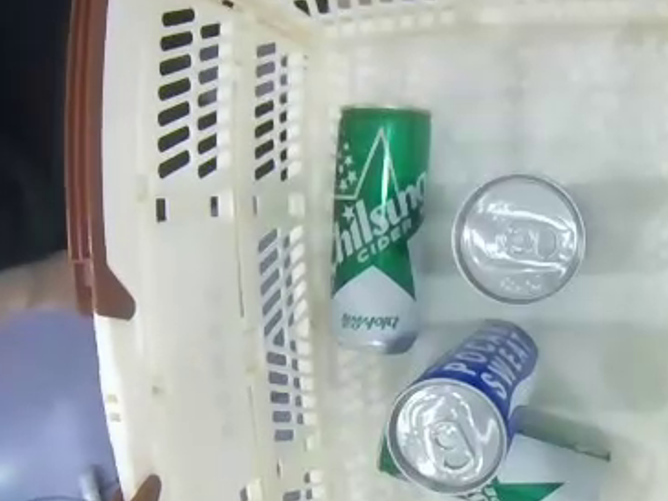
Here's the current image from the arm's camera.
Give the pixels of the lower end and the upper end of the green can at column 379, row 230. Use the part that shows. column 377, row 353 and column 384, row 107
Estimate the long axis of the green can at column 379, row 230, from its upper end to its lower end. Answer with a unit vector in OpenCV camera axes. (-0.01, 1.00, 0.10)
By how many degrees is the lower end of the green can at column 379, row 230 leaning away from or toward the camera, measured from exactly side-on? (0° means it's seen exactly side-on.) 4 degrees away
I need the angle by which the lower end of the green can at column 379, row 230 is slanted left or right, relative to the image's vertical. 2 degrees left
